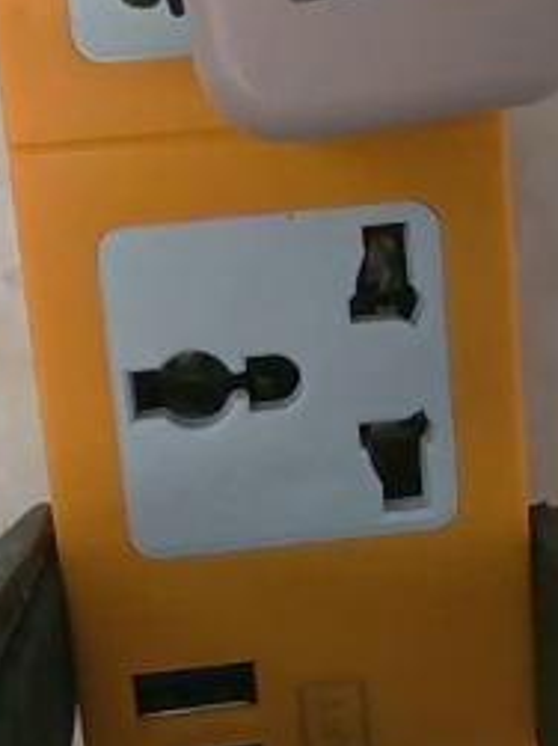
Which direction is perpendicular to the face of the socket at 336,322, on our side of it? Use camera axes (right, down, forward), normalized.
x=0.04, y=0.20, z=-0.98
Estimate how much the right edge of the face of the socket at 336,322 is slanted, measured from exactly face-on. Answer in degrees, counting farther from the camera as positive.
5
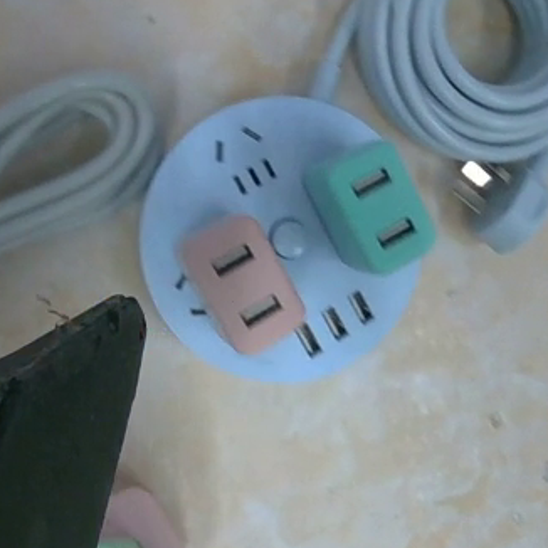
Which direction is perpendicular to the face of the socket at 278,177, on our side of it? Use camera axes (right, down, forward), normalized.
x=0.18, y=0.07, z=-0.98
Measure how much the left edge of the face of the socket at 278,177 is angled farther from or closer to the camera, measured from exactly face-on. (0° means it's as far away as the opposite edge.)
closer to the camera by 11 degrees
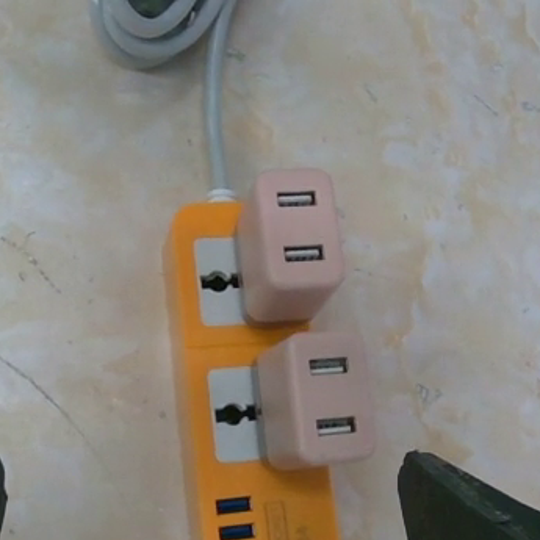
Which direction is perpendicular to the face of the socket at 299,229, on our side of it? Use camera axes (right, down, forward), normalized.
x=0.20, y=-0.33, z=-0.92
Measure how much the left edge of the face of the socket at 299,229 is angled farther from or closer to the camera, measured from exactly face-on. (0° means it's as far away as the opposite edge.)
closer to the camera by 15 degrees
